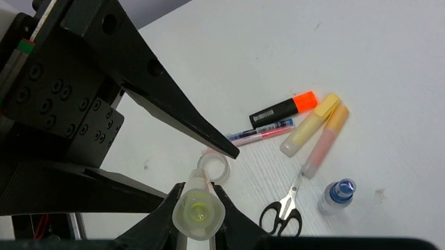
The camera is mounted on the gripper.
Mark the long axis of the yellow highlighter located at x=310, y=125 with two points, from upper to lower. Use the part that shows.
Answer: x=337, y=96 and x=284, y=153
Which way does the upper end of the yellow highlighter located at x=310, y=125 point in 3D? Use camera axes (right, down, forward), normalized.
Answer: x=0.67, y=-0.74, z=0.07
